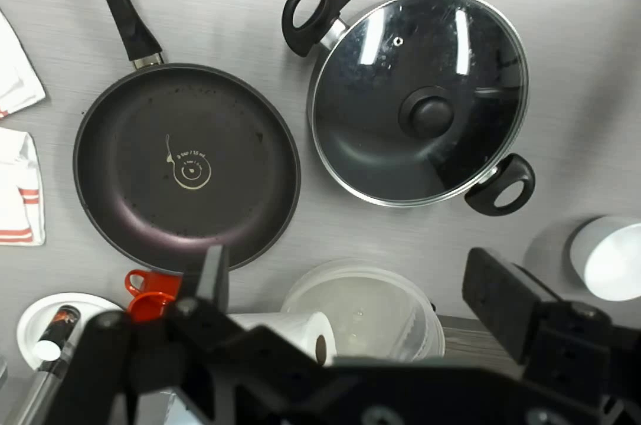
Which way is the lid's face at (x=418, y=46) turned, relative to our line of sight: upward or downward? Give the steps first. Normal (right, down, forward): x=0.03, y=0.48, z=-0.87
Result: down
